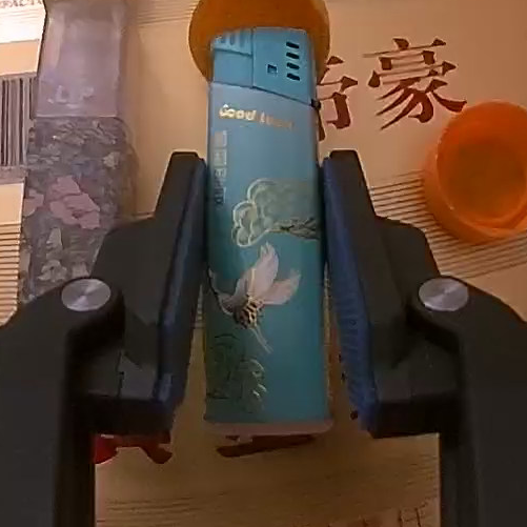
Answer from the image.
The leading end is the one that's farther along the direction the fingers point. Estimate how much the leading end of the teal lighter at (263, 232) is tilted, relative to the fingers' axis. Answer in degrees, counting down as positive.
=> -40
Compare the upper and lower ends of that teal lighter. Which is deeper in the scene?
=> The upper end
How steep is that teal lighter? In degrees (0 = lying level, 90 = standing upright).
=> 5°
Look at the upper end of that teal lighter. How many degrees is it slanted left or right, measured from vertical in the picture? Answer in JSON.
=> {"direction": "none", "degrees": 0}
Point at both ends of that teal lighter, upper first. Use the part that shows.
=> (263, 27) and (264, 435)
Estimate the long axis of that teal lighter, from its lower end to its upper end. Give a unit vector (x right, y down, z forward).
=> x=0.00, y=-0.98, z=0.21
